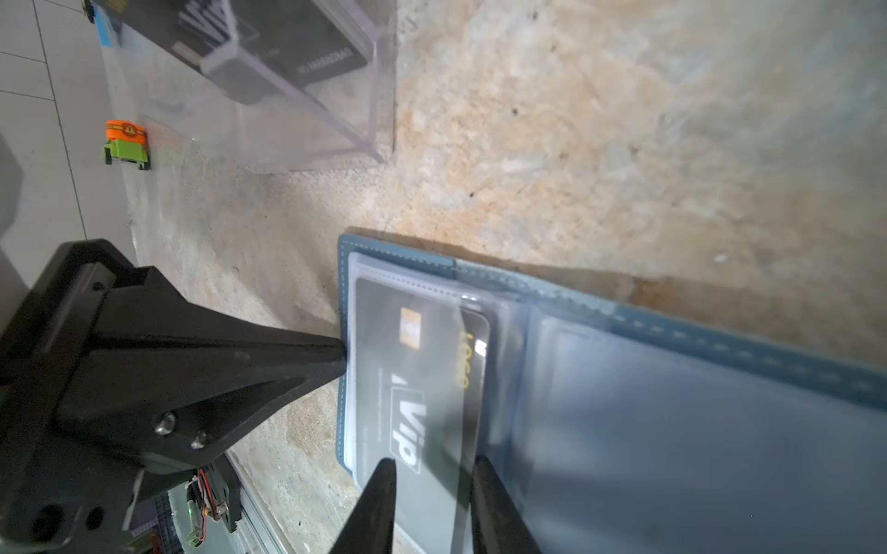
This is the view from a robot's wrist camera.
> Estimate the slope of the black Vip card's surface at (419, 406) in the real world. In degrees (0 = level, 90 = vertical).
6°
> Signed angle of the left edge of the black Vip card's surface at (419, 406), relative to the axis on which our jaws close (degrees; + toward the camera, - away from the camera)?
-41
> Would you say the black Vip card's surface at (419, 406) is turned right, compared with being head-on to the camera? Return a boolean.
false
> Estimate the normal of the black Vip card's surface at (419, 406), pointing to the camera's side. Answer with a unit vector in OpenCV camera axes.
x=-0.61, y=0.04, z=-0.79
